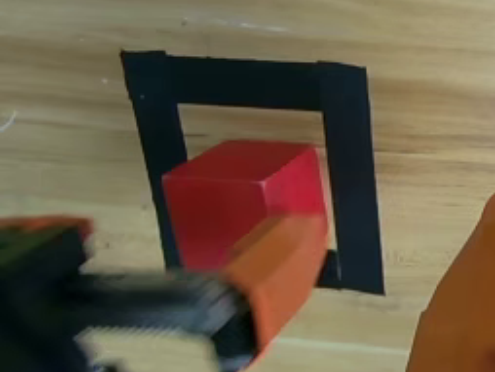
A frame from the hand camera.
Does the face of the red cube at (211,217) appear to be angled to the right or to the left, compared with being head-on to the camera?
Left
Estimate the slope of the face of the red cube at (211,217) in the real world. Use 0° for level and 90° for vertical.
1 degree
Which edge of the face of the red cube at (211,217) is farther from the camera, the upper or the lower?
Lower
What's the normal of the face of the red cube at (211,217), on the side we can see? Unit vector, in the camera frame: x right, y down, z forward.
[-0.48, 0.40, -0.78]
